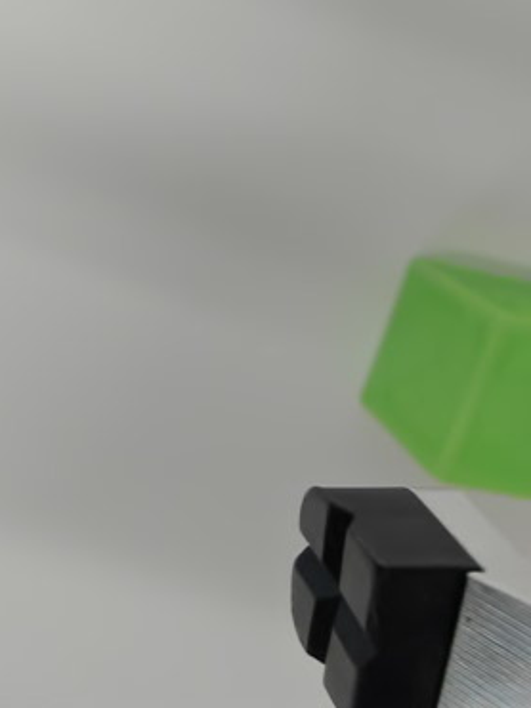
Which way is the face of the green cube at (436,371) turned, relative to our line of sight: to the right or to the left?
left
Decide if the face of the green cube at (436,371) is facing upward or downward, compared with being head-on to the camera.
up
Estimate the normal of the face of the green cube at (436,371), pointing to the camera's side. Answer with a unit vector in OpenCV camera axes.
(-0.88, -0.18, -0.43)
